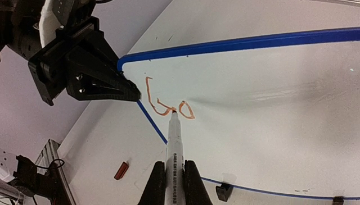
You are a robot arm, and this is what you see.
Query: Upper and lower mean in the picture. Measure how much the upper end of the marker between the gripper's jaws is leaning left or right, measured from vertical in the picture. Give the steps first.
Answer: Ends: upper column 174, row 109; lower column 174, row 204
Result: 0°
